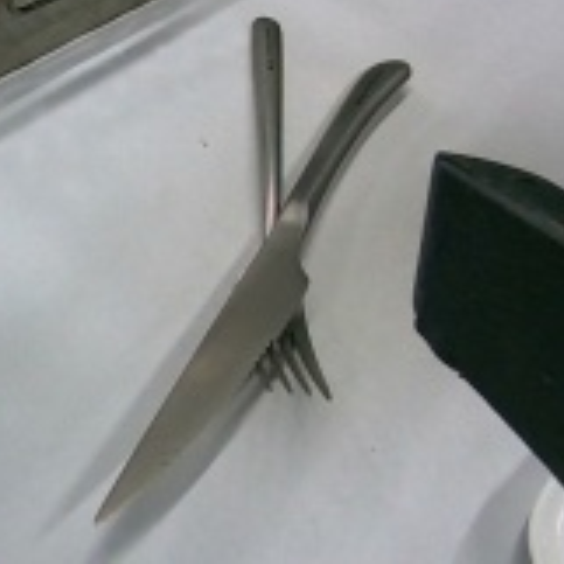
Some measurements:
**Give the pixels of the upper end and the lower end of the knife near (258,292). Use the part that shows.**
(391,56) and (119,535)

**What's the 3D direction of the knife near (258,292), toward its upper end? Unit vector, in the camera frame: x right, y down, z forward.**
x=0.36, y=-0.65, z=0.67

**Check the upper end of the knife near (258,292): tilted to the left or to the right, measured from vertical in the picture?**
to the right

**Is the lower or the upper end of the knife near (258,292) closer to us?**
the lower end

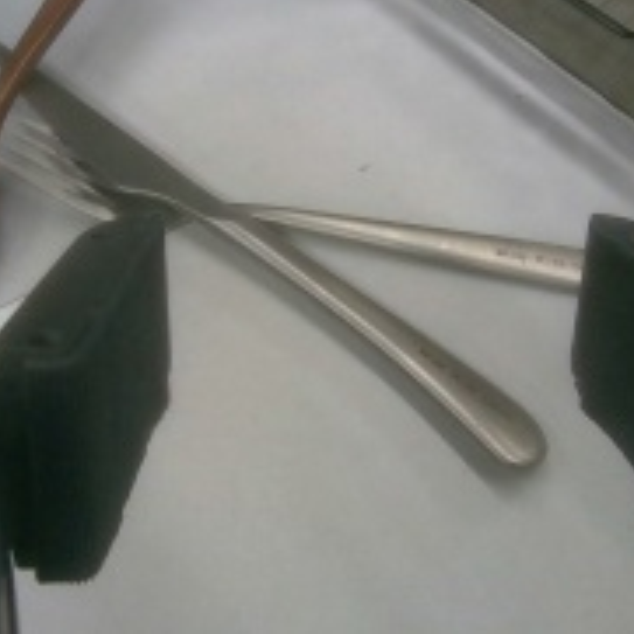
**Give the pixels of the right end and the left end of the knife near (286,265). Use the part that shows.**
(551,443) and (24,90)

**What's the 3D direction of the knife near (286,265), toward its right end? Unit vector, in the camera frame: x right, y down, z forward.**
x=0.79, y=0.54, z=-0.30

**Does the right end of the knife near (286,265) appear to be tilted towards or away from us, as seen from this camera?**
towards us

